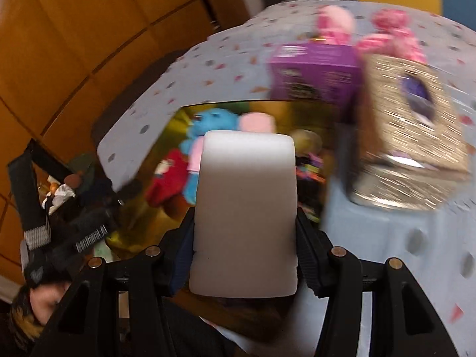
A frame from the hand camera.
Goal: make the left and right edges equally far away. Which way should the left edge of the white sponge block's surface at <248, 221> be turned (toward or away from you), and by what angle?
turn it away from me by 4 degrees
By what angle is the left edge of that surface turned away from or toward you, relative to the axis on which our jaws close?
toward me by 3 degrees
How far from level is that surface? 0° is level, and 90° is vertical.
27 degrees
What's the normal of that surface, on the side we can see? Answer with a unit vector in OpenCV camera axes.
(0.02, -0.29, -0.96)
